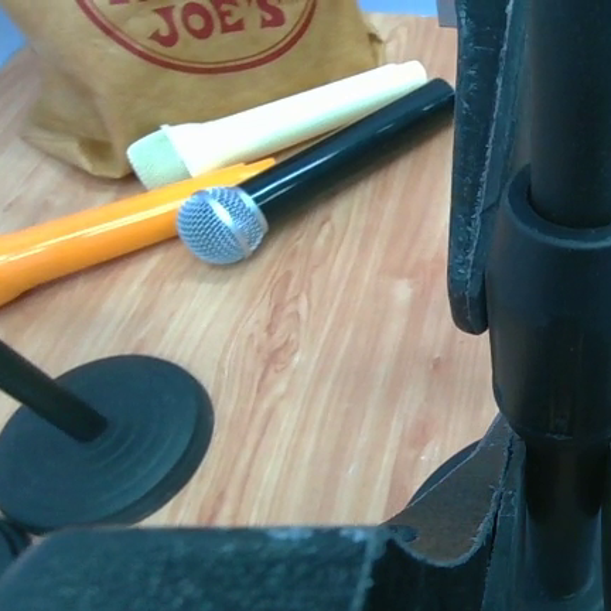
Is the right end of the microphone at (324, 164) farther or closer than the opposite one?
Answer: Farther
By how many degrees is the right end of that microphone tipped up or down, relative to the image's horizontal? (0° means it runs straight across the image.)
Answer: Up by 32 degrees
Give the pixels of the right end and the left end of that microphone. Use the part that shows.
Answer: (451, 86) and (189, 249)
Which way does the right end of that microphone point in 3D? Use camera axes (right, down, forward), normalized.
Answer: x=0.75, y=-0.61, z=0.25
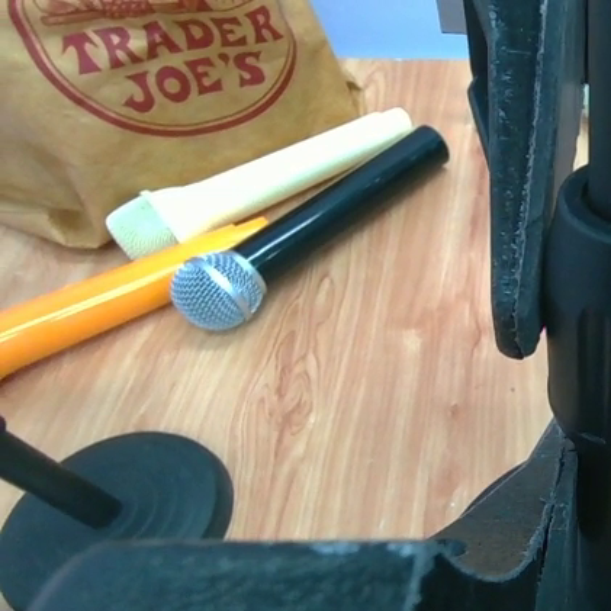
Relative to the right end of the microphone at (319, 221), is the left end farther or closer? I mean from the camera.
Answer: Closer
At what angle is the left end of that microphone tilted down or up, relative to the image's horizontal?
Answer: Down by 35 degrees
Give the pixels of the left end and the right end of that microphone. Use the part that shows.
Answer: (185, 317) and (440, 135)
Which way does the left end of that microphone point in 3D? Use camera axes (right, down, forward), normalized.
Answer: x=-0.71, y=0.63, z=-0.32
